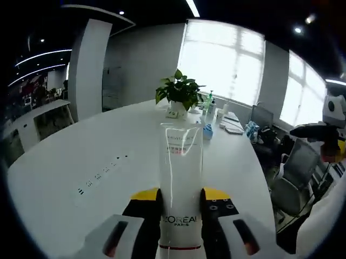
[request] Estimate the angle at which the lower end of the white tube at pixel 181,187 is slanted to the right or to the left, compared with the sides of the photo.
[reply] To the left by 1 deg.
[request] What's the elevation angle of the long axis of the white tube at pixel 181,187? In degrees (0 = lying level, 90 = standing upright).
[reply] 36 deg.
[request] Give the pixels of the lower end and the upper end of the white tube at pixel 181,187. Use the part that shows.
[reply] 179,249 and 181,123
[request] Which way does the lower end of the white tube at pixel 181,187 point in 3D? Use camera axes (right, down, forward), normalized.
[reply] x=-0.04, y=0.87, z=-0.50
